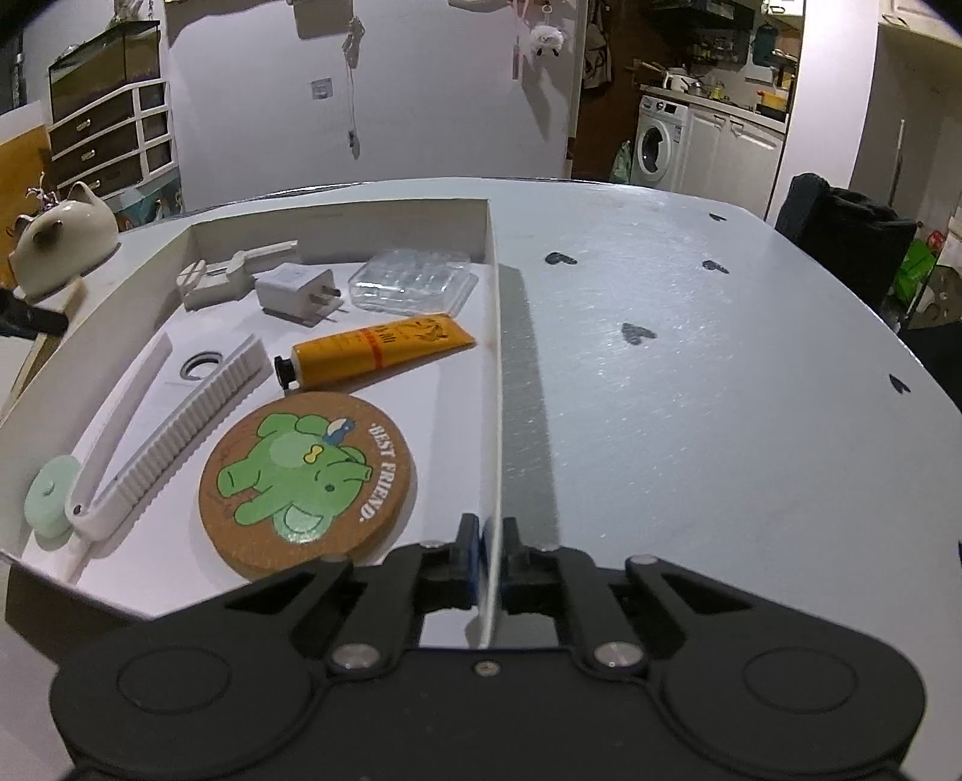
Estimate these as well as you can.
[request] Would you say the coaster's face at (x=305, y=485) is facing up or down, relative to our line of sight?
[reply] up
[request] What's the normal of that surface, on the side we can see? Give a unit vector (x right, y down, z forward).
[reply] [0.03, -0.75, -0.66]
